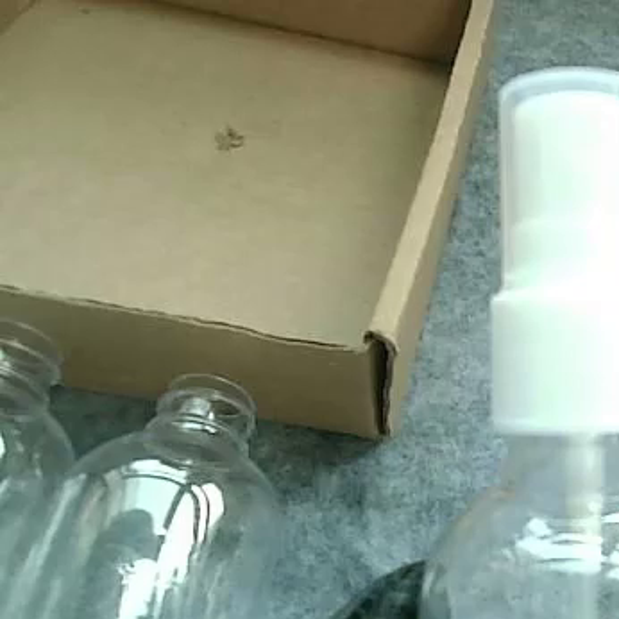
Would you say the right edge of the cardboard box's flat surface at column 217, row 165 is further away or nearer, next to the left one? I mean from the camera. nearer
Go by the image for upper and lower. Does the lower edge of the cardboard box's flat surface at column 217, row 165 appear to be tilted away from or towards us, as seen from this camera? towards
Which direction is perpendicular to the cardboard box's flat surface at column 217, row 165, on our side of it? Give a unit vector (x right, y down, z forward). [-0.10, -0.63, -0.77]
